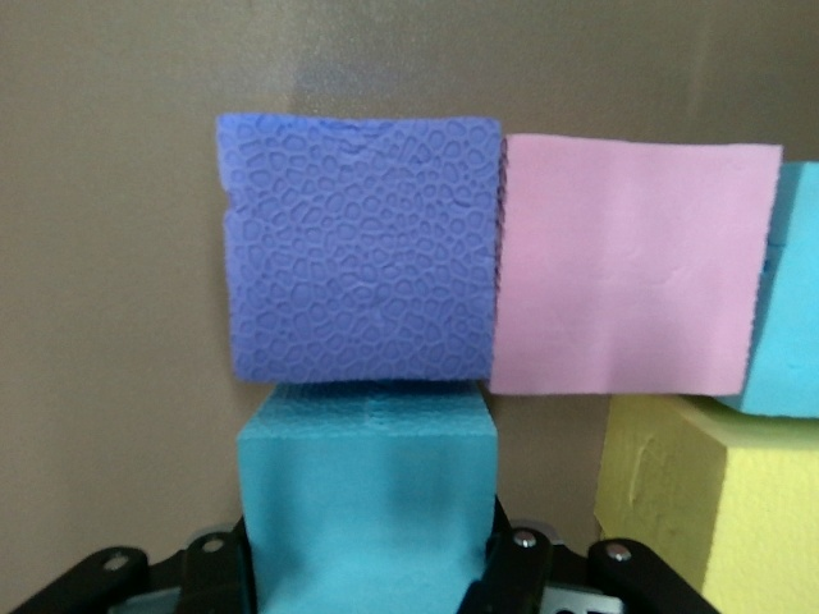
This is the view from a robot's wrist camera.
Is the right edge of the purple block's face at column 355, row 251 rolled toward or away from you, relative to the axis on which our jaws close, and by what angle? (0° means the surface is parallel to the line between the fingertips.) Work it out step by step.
Normal (right, down, forward): (0.06, 0.20, -0.98)
Line between the fingertips: (1.00, -0.01, 0.00)
Result: Away by 3 deg
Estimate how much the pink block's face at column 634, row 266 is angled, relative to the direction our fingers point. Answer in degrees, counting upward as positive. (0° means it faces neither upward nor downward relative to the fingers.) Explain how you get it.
Normal (right, down, forward): (0.05, 0.20, -0.98)
Fingers: (0.00, -0.11, 0.99)
Result: -5
